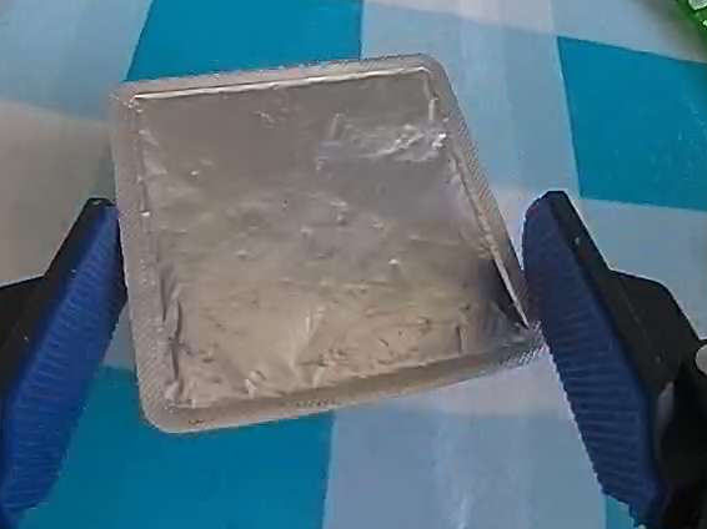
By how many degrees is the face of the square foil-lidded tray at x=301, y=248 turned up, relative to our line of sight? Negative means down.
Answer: 21
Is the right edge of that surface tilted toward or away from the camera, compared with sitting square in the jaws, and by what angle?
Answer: Away from the camera by 6°.
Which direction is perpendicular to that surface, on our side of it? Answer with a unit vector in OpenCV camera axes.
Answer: x=0.15, y=-0.34, z=-0.93
